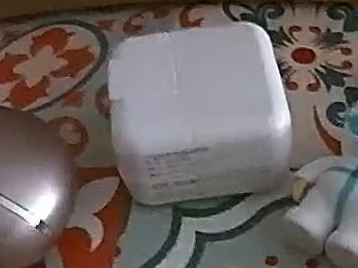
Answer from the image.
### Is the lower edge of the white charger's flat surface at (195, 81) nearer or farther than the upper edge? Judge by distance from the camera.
Nearer.

